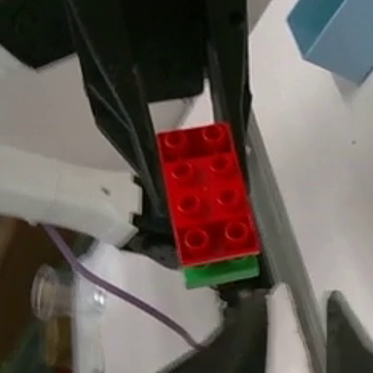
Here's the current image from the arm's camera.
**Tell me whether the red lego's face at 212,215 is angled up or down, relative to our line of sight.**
up

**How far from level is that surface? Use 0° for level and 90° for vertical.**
60 deg

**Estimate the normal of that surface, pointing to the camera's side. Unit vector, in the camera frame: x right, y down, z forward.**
[-0.05, -0.50, -0.86]

